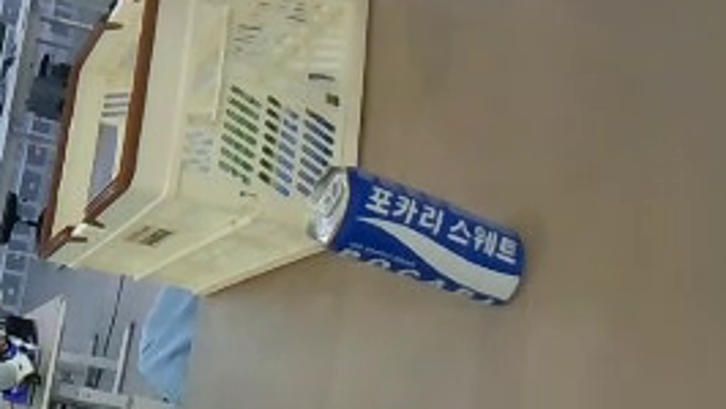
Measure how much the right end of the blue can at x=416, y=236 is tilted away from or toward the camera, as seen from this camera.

Away from the camera by 25°

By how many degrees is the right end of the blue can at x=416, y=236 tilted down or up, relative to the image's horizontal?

Down by 19°

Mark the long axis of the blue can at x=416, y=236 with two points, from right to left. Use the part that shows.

x=522, y=274 and x=309, y=201

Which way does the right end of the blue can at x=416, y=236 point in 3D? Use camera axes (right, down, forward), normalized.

x=0.89, y=0.27, z=0.37

